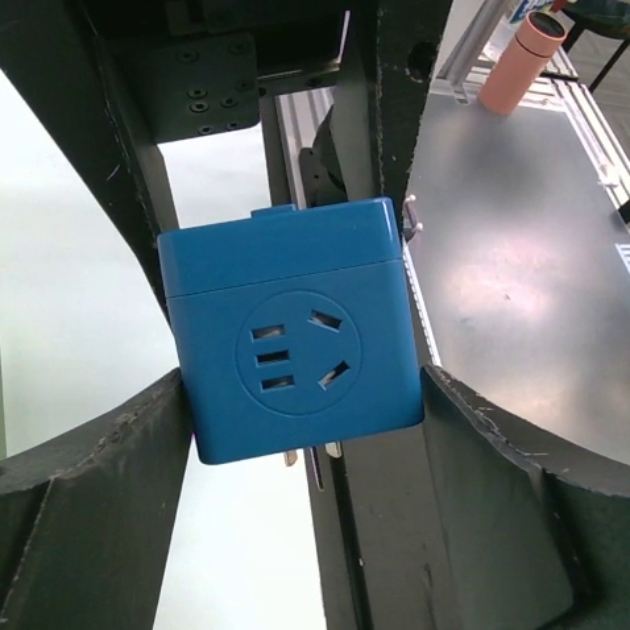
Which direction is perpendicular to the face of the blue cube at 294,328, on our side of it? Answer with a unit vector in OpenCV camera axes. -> [0.04, 0.04, -1.00]
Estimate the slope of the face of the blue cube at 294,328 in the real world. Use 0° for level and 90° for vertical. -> 35°
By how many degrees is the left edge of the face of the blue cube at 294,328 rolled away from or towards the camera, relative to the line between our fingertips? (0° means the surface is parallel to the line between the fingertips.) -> towards by 2°
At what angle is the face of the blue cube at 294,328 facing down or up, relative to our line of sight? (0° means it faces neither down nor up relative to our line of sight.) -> down by 4°
